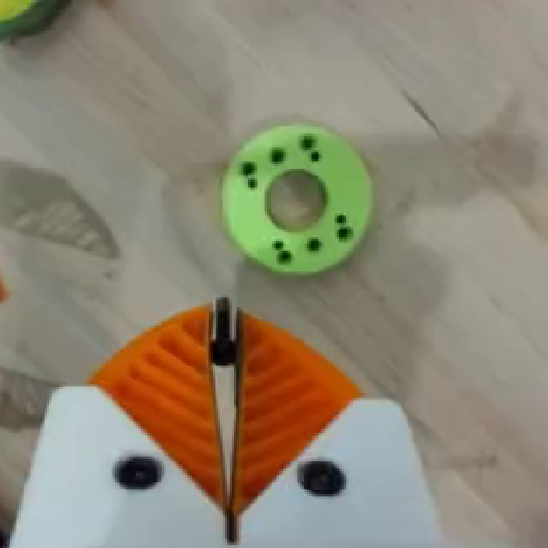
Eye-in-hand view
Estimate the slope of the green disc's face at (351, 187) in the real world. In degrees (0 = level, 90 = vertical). 2°.
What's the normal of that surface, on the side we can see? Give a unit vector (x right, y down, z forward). x=-0.01, y=0.20, z=-0.98
